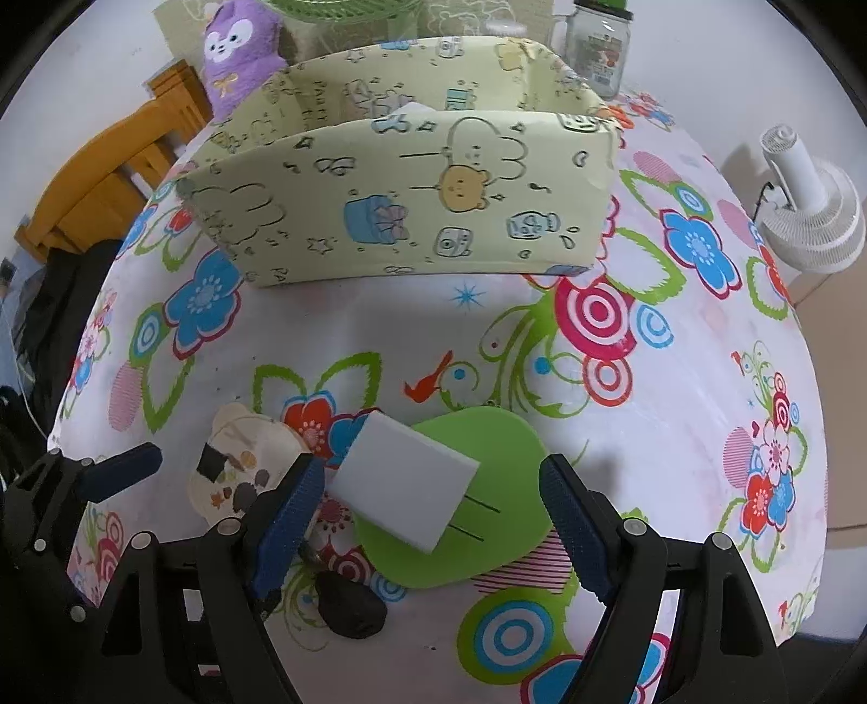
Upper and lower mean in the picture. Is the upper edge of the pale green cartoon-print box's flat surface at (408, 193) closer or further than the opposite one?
Closer.
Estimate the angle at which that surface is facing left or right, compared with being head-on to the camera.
Left by 6 deg.
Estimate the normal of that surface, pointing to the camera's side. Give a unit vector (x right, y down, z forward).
x=-0.04, y=0.91, z=-0.41
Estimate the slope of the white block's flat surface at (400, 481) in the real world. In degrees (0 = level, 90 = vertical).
2 deg.
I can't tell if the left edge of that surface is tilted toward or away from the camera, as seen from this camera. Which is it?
Away from the camera.
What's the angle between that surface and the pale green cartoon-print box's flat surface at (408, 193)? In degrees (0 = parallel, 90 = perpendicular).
90 deg.
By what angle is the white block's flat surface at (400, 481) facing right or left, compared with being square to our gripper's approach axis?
Left by 8 deg.
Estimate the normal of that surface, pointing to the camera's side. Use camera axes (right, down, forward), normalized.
x=-0.10, y=-0.42, z=-0.90
